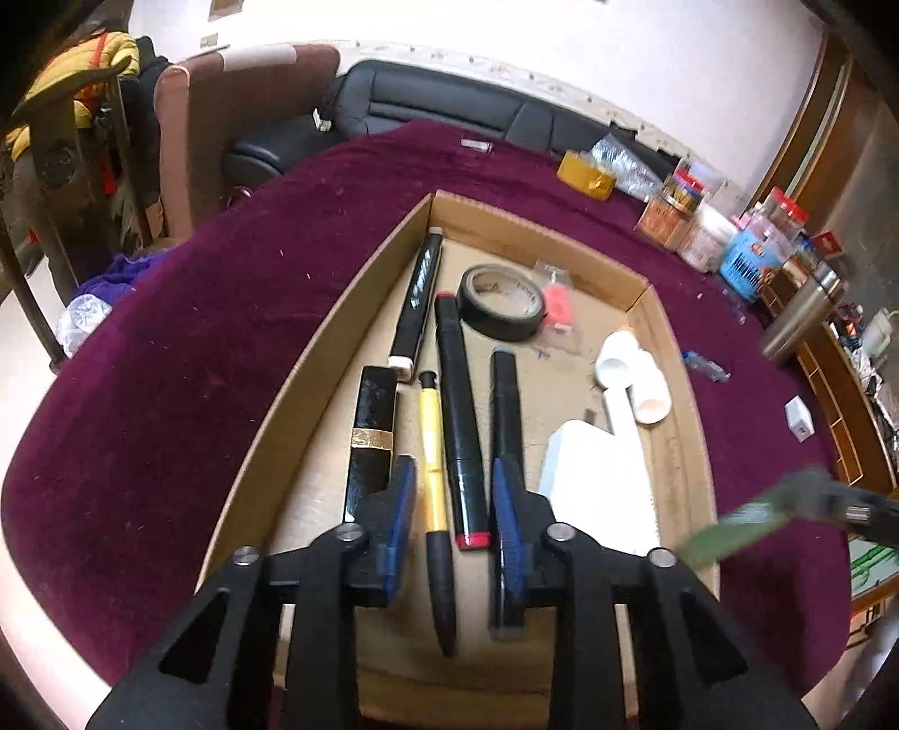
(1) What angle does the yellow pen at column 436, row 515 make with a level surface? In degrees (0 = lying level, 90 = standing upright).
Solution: 2 degrees.
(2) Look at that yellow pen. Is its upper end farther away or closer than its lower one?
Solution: Farther away.
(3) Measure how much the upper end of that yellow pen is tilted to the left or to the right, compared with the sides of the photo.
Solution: 4 degrees to the left.
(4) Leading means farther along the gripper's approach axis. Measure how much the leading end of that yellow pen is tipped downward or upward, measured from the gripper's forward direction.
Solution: 41 degrees upward.
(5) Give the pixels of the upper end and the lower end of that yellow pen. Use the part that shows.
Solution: column 428, row 370 and column 447, row 656
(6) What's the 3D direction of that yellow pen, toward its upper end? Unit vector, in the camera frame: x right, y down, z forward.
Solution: [-0.07, -0.81, 0.58]
